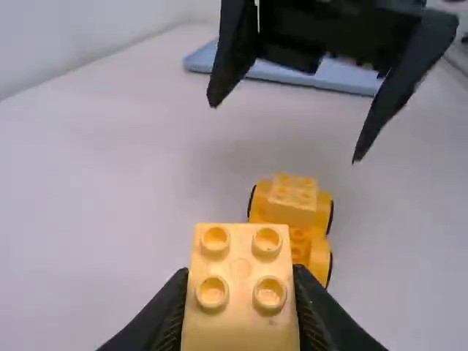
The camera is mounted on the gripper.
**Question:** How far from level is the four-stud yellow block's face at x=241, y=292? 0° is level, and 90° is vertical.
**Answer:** 16°

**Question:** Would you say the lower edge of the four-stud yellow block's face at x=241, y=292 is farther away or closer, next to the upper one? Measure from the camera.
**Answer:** closer

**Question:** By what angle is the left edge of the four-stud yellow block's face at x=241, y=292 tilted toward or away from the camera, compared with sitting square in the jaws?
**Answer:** 1° away

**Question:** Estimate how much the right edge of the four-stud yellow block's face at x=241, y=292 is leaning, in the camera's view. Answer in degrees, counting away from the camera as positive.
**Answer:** -1

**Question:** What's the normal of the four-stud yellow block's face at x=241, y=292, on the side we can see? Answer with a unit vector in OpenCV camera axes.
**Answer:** (-0.04, -0.60, -0.80)

